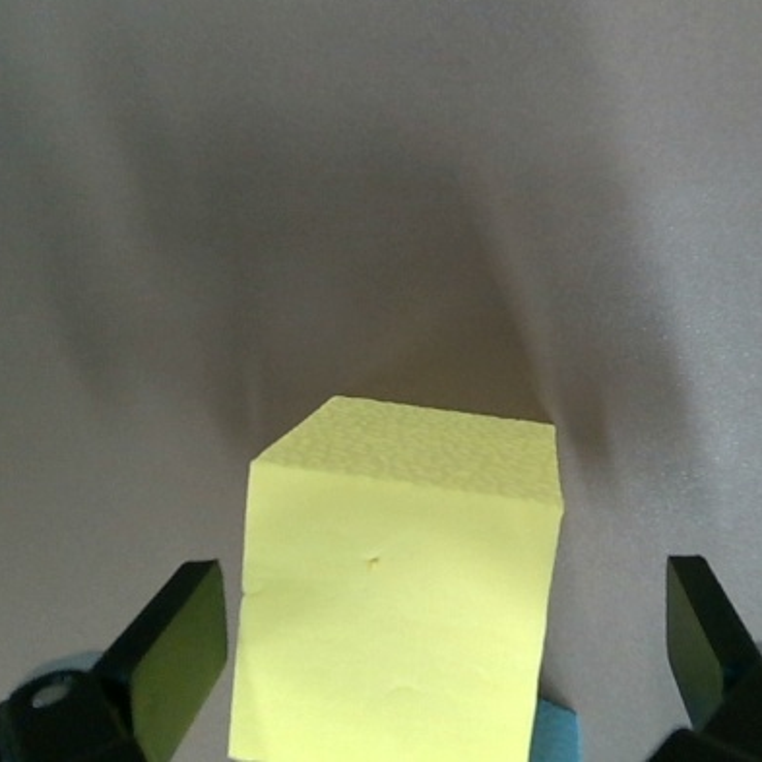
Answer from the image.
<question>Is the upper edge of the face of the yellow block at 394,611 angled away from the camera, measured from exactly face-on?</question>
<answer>No</answer>
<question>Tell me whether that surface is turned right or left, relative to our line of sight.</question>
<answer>Left</answer>
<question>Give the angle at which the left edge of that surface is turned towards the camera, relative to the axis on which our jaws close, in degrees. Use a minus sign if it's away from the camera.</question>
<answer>-3</answer>
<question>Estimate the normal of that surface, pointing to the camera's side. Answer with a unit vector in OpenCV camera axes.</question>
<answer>x=-0.20, y=0.18, z=-0.96</answer>
